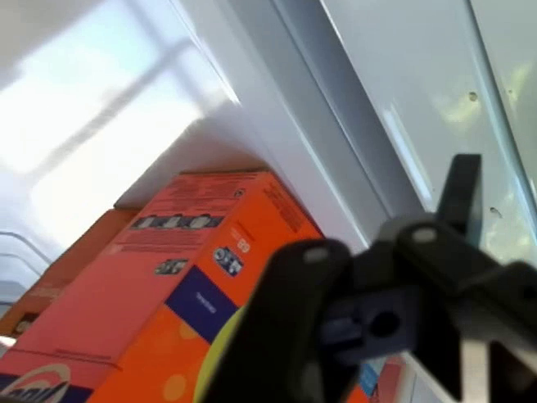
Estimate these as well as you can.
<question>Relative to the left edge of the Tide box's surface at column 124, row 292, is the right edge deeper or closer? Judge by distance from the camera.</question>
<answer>closer</answer>
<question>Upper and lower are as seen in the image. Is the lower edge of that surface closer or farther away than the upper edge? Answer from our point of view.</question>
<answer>closer</answer>
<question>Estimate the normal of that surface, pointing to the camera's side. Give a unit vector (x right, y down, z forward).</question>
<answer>x=-0.51, y=-0.69, z=-0.51</answer>
